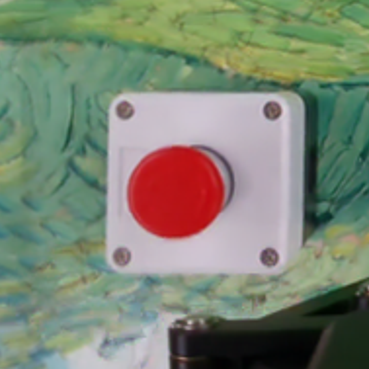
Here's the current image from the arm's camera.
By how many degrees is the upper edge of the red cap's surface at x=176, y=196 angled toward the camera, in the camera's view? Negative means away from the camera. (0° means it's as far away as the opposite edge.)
6

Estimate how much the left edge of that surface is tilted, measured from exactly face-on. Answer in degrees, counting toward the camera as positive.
-13

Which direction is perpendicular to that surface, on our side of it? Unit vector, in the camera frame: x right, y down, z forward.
x=-0.22, y=0.09, z=-0.97

